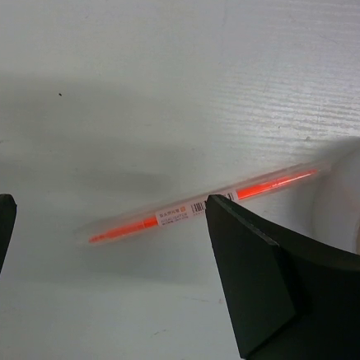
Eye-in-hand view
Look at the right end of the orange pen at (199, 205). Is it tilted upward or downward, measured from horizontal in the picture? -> up
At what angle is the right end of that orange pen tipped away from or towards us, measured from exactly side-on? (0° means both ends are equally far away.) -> 0 degrees
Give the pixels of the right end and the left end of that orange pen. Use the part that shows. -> (329, 162) and (85, 242)
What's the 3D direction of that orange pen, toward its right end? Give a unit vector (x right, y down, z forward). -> (0.94, -0.33, -0.03)
